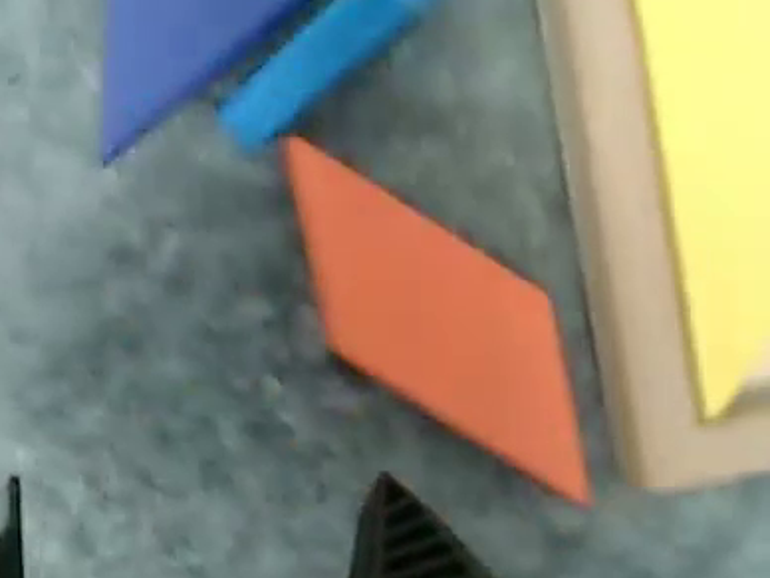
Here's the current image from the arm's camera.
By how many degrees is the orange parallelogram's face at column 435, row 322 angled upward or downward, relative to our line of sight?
1 degree up
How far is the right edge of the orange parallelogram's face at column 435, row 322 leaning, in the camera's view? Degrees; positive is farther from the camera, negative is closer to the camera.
18
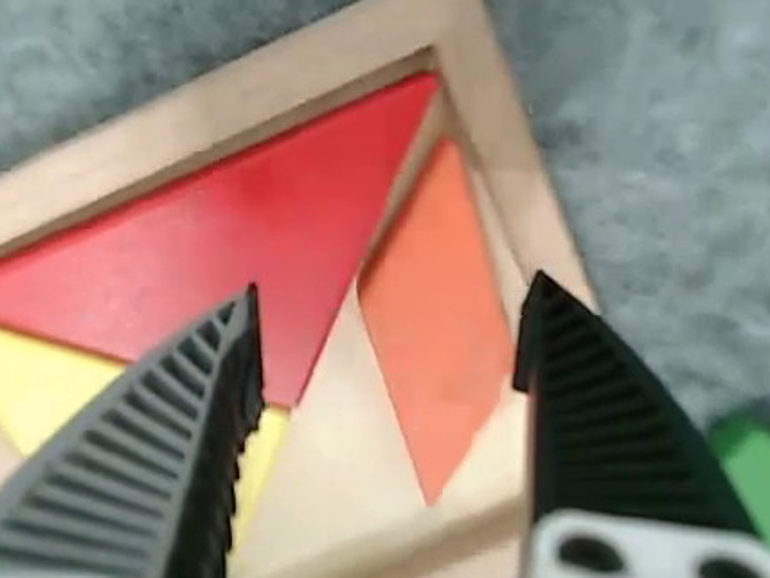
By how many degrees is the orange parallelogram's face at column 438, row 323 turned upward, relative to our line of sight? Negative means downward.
-26
